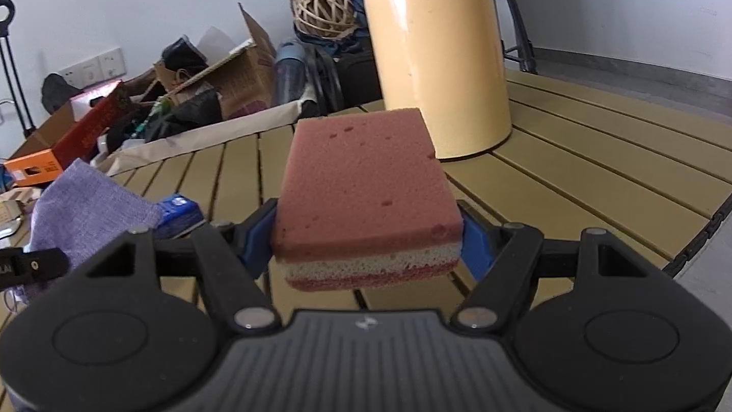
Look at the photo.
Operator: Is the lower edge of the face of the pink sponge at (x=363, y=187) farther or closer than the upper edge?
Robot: closer
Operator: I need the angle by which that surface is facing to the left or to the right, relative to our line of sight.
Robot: 8° to the left
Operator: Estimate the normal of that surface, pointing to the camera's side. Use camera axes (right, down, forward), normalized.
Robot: (-0.09, -0.74, -0.67)
